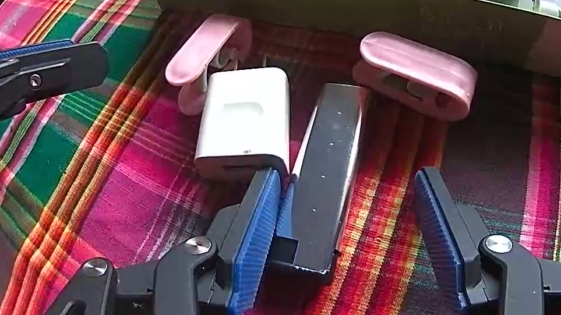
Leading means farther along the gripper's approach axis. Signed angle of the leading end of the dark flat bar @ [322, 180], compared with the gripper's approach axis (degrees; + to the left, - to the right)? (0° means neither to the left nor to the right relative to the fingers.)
-11

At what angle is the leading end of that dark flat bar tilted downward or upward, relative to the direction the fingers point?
35 degrees up

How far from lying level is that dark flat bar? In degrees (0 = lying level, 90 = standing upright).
3 degrees

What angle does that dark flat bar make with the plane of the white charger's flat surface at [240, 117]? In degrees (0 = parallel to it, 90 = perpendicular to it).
1 degree

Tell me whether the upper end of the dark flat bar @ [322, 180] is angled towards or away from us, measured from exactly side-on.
away

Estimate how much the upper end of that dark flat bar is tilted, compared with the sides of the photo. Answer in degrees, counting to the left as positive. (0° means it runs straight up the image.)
-12

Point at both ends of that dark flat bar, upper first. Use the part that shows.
[343, 82] and [302, 278]

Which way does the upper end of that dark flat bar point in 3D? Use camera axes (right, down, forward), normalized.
(0.25, -0.86, 0.43)

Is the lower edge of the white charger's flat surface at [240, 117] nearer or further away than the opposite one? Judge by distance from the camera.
nearer

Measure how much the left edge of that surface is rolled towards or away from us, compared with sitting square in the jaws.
1 degree away

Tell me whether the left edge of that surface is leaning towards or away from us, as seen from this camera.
away

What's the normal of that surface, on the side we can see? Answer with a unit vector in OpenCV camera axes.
(-0.16, -0.47, -0.87)

